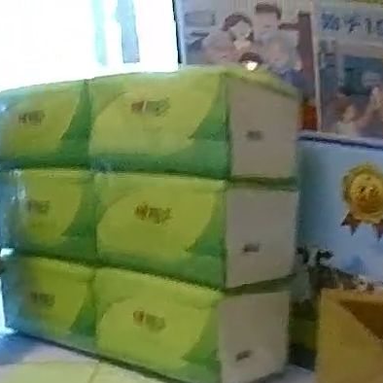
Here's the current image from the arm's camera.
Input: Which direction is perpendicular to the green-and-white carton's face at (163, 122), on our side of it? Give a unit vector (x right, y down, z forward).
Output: (-0.63, 0.03, -0.78)
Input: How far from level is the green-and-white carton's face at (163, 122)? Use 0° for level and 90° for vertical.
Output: 88°
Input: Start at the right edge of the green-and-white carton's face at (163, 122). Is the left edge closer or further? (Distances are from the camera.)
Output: further
